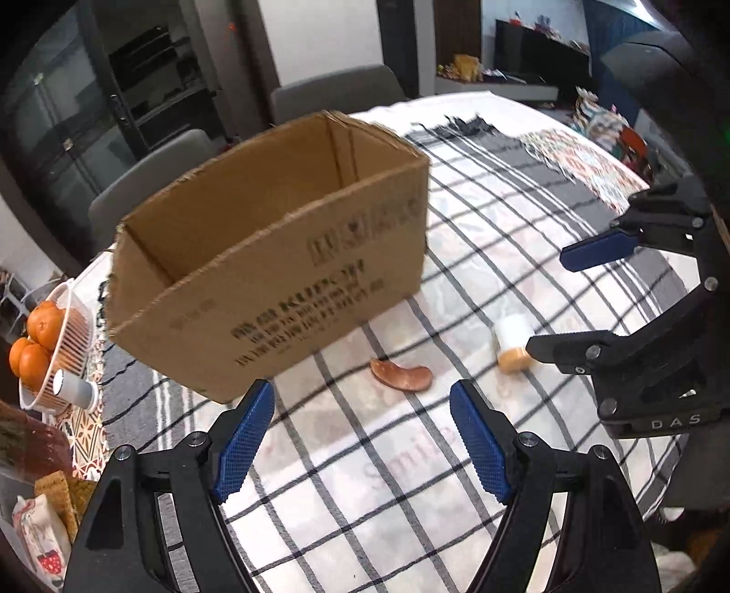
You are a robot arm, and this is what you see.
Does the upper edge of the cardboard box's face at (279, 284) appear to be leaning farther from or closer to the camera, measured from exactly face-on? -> closer
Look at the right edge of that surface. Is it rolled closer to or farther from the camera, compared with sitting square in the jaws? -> farther
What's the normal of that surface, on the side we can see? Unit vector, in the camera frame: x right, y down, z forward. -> [0.52, 0.68, -0.52]
